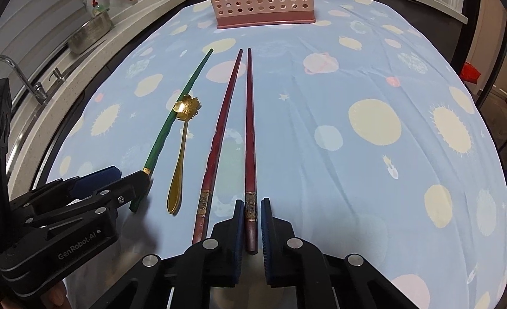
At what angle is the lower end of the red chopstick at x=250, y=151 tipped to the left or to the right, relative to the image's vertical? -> 1 degree right
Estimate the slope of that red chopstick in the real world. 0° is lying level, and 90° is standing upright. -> 1 degree
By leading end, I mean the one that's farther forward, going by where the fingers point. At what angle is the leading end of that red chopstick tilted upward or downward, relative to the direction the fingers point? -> 43 degrees up
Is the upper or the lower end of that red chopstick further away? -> upper
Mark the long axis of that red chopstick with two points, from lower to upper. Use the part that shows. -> x=251, y=254 and x=249, y=48
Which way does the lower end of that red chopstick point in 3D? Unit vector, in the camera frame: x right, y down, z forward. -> [0.02, 0.83, -0.55]
